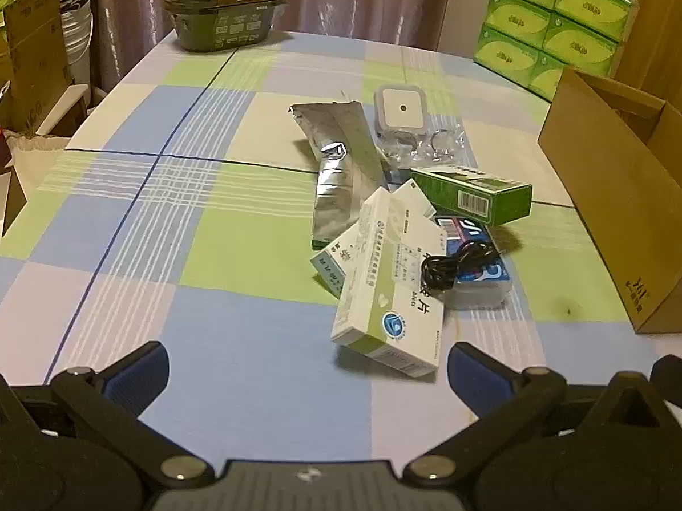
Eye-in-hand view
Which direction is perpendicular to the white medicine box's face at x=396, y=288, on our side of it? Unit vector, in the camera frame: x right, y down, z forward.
x=0.52, y=-0.43, z=-0.74
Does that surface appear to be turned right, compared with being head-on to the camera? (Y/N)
Y
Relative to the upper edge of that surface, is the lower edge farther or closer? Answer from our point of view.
closer
